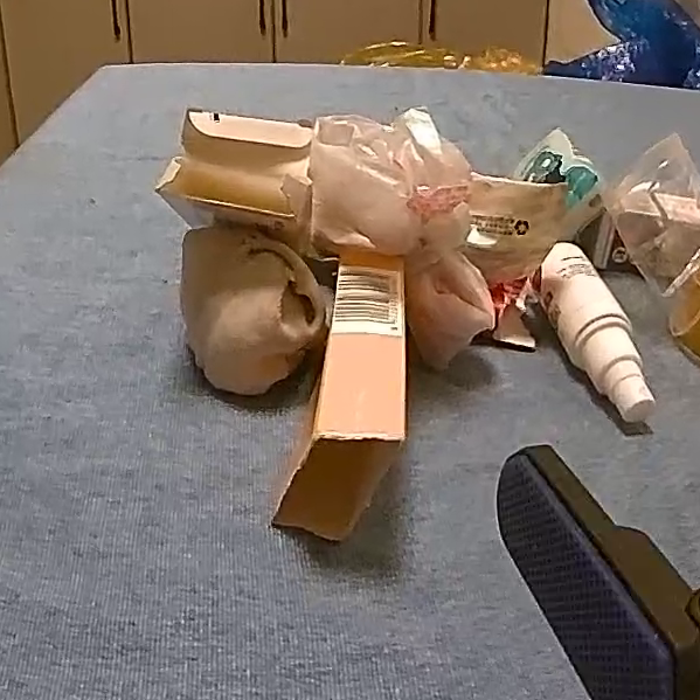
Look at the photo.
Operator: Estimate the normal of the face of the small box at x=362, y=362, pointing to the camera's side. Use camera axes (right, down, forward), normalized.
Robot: (0.04, -0.77, -0.64)
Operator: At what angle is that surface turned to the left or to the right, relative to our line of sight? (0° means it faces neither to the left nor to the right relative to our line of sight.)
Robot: 4° right
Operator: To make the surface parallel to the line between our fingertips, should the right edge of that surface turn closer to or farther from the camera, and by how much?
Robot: turn it 6° farther from the camera
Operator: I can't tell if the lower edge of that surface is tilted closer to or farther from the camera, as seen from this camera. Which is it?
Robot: closer
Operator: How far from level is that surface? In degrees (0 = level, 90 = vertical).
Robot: 5°
